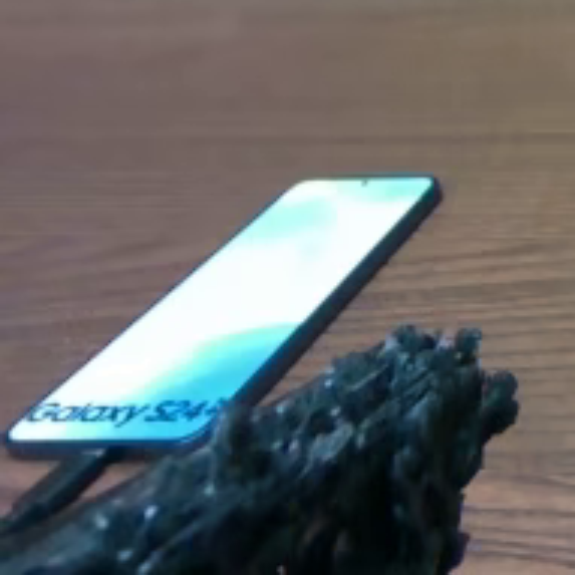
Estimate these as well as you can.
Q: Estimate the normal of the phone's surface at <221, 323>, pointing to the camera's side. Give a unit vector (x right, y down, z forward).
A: (-0.35, -0.79, -0.50)
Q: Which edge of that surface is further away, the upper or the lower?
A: upper
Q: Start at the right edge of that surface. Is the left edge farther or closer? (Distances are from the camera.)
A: farther
